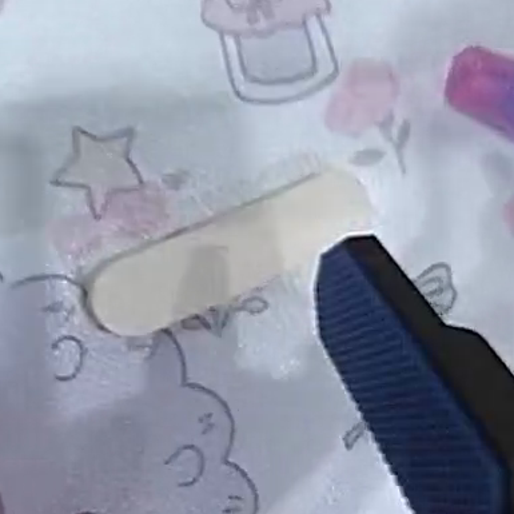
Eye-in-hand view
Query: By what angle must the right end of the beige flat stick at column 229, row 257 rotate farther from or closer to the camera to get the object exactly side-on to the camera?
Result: Turn it closer to the camera by 20°
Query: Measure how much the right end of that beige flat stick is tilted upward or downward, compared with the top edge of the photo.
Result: Up by 25°
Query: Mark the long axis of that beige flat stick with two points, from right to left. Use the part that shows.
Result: column 364, row 190 and column 90, row 317
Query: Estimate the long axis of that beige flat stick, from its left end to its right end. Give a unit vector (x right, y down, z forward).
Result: (0.85, -0.39, 0.35)
